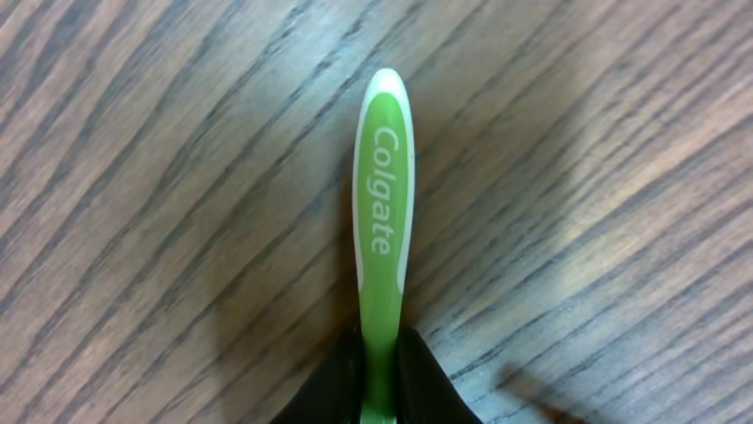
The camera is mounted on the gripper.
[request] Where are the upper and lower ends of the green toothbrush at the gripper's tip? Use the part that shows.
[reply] <385, 68> and <378, 423>
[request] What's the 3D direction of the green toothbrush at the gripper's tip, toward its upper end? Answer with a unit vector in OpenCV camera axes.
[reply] (0.01, -0.99, -0.14)
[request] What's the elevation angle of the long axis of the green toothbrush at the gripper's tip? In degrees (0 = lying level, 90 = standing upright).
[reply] 3°
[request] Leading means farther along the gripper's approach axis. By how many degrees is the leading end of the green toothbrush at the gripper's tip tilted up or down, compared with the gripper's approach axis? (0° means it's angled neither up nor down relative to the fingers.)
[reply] 73° up
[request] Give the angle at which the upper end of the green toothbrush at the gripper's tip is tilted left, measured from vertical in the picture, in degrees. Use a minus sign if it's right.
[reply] -1
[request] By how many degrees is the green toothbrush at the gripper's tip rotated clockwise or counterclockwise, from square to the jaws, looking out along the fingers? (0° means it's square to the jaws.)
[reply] 0°
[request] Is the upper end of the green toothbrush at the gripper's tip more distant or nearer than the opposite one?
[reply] nearer
